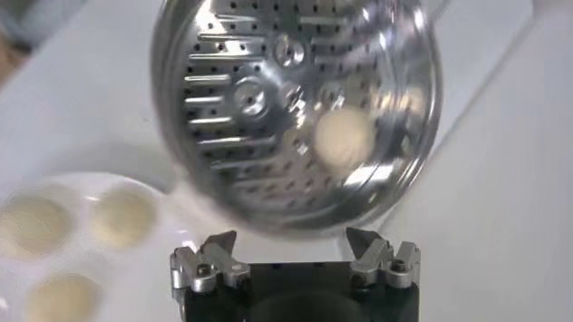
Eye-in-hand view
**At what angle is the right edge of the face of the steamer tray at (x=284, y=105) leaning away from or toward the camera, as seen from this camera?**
Away from the camera by 15°.

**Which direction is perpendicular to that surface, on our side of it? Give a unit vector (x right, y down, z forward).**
(0.26, 0.03, -0.96)

